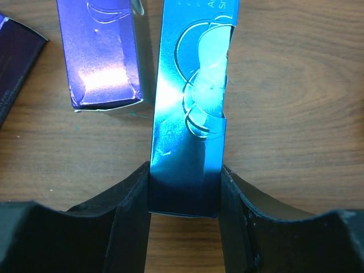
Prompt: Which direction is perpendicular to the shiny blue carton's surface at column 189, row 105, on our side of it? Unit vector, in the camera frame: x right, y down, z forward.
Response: x=-0.06, y=-0.02, z=-1.00

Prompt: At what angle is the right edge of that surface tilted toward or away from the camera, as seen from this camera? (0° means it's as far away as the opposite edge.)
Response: toward by 1°

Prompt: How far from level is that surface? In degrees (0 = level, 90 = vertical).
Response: 4°

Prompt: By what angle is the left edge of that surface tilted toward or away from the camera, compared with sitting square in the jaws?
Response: away by 2°

